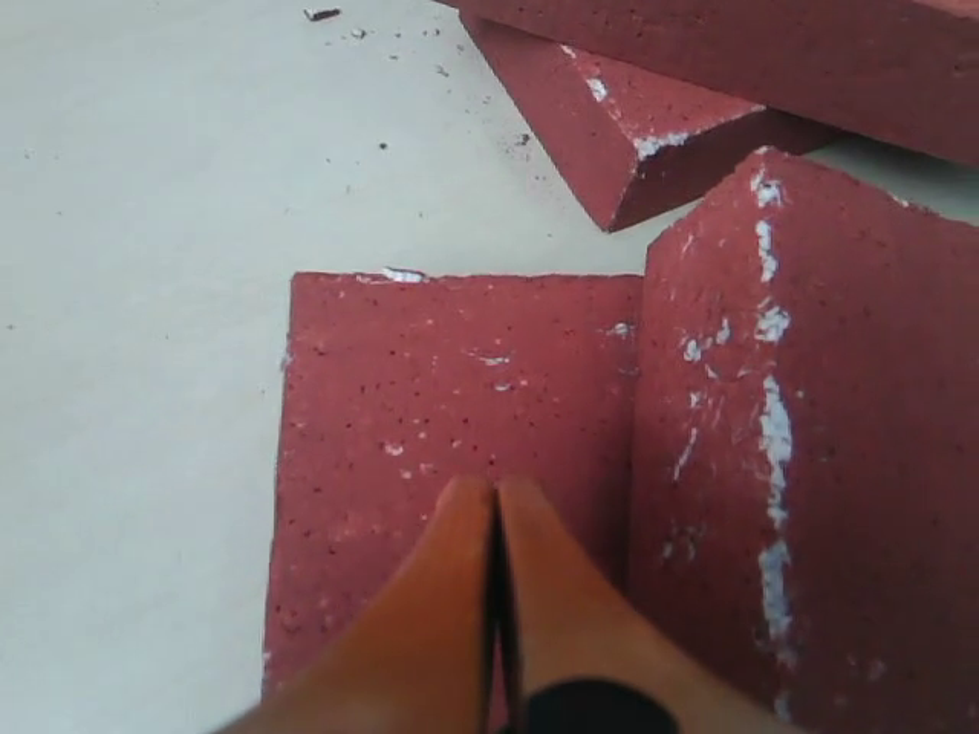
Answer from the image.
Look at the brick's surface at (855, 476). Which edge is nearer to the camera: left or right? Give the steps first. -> Normal (right, down, forward): x=0.30, y=-0.33, z=-0.90
Result: Left
